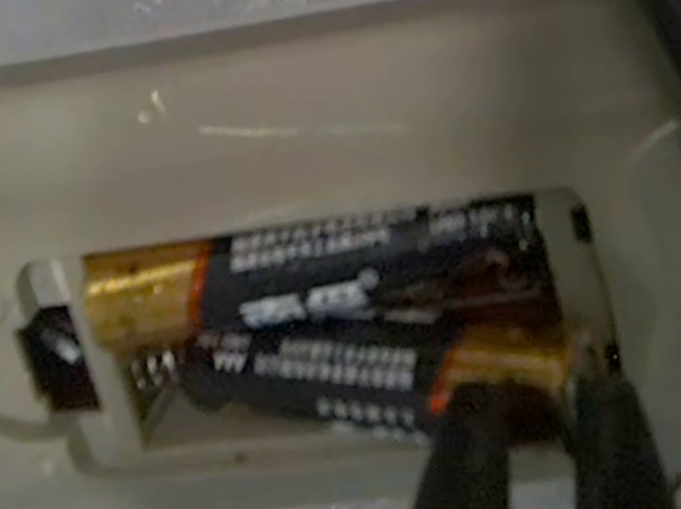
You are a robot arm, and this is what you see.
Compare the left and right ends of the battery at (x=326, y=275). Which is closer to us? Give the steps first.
Ends: right (x=549, y=247); left (x=82, y=306)
Axis, left to right (right, down, forward): [0.93, -0.08, -0.36]
Result: right
